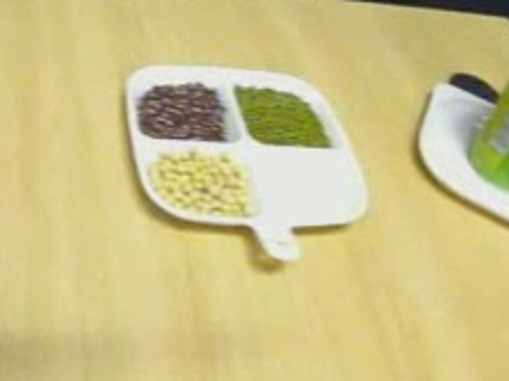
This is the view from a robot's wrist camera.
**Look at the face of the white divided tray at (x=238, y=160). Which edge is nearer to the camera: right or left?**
left

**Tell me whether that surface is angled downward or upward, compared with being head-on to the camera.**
up

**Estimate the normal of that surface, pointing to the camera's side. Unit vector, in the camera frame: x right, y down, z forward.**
(0.25, -0.67, -0.70)

